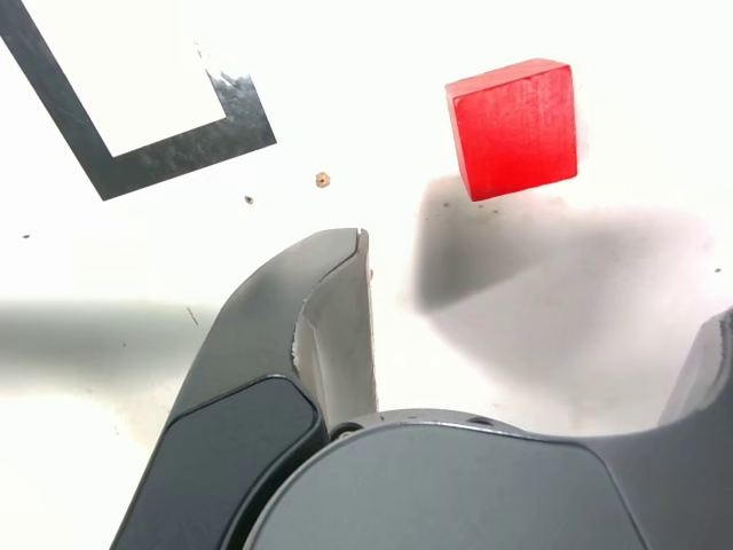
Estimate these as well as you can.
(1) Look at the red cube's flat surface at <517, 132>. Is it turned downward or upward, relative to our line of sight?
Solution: down
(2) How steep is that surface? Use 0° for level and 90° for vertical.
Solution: 1 deg
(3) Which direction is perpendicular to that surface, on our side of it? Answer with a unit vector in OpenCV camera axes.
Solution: [-0.06, 0.51, -0.86]
